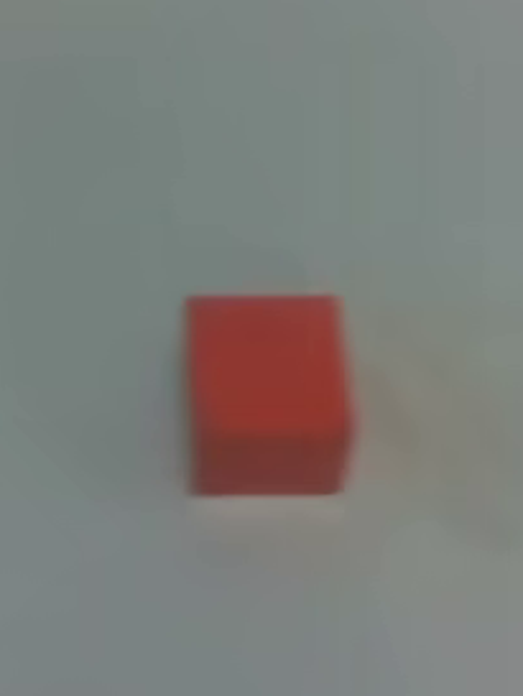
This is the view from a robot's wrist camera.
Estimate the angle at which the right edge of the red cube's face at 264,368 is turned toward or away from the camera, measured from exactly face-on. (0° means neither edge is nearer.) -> away by 8 degrees
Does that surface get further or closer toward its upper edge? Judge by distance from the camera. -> further
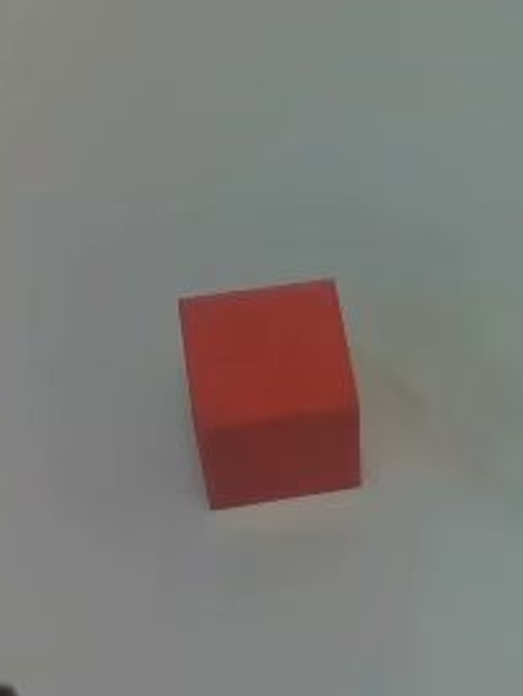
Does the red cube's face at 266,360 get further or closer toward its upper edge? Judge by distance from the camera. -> further
